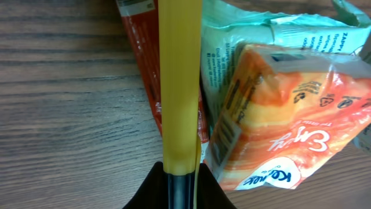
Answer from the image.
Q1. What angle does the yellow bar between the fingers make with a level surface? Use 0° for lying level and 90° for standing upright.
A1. 11°

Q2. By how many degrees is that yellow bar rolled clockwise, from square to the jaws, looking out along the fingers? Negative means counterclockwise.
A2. -1

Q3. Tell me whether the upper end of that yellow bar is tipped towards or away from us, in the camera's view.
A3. towards us

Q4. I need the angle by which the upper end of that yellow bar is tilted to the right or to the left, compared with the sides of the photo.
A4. 1° to the left

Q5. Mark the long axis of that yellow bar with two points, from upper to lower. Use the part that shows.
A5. (x=178, y=0) and (x=180, y=175)

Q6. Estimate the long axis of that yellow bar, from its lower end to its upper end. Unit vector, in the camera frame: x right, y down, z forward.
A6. (0.00, -0.93, -0.37)

